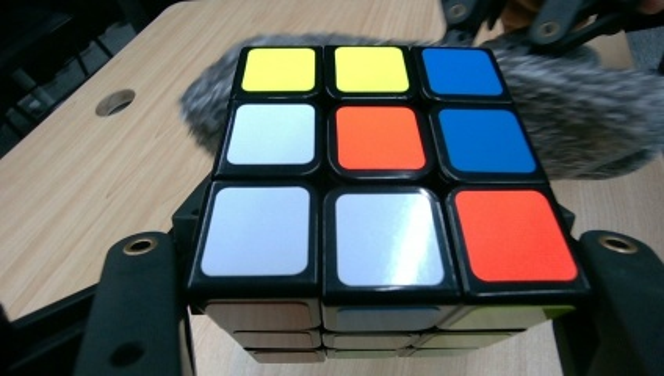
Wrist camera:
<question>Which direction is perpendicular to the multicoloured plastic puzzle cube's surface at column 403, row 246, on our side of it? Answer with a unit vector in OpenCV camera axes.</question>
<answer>x=-0.02, y=-0.47, z=-0.88</answer>
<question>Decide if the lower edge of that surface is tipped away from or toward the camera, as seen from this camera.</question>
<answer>toward the camera</answer>
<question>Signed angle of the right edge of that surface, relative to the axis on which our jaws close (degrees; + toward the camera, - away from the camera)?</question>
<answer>1</answer>
